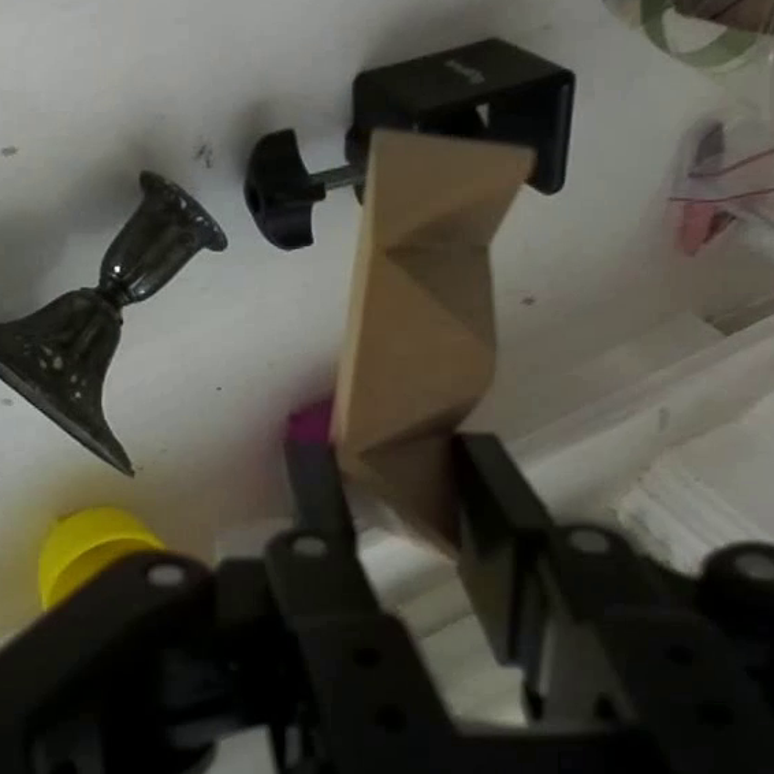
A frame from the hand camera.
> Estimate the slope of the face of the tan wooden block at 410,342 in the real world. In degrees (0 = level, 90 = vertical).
31°
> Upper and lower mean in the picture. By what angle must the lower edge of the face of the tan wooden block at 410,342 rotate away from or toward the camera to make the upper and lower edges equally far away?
Turn it toward the camera by 10°
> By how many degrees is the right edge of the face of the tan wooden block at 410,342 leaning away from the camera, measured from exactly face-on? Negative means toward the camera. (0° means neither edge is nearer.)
13
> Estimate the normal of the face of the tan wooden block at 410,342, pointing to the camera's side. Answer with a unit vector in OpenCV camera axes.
[0.20, 0.21, -0.96]
